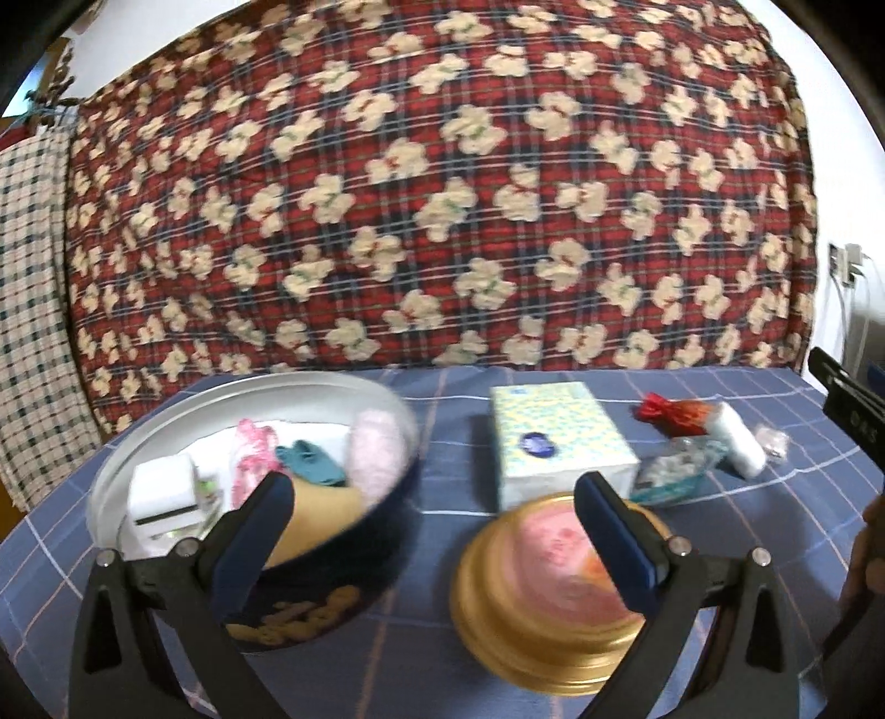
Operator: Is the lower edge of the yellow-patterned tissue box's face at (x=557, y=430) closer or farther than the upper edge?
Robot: Closer.
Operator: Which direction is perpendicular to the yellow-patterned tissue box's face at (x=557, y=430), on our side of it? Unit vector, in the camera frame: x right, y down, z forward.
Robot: x=-0.09, y=-0.93, z=-0.36
